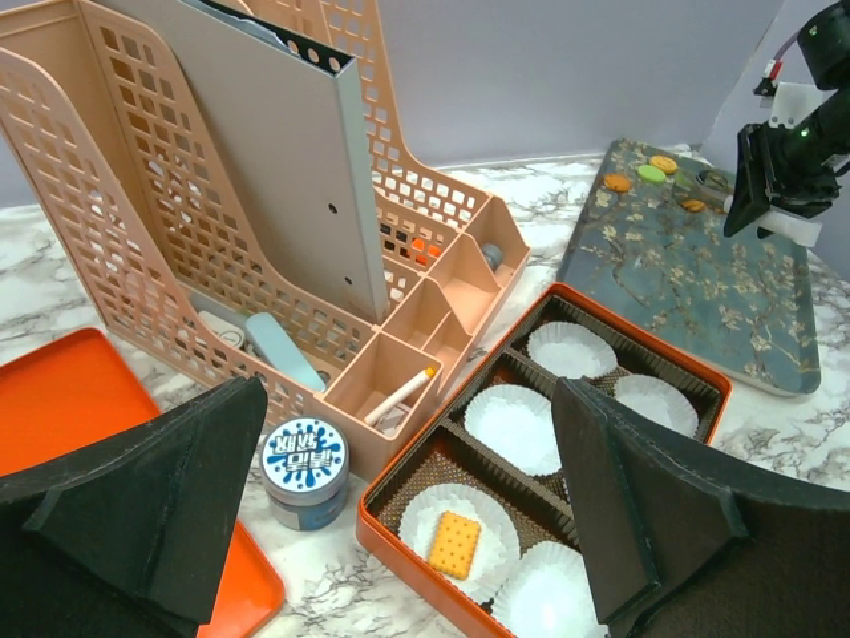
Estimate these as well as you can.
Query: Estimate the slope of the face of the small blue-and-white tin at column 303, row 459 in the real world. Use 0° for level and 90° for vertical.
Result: 3°
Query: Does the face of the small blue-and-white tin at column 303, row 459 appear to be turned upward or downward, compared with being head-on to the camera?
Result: upward
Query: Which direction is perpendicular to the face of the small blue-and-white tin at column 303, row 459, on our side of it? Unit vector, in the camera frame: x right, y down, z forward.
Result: [0.09, -0.64, -0.76]
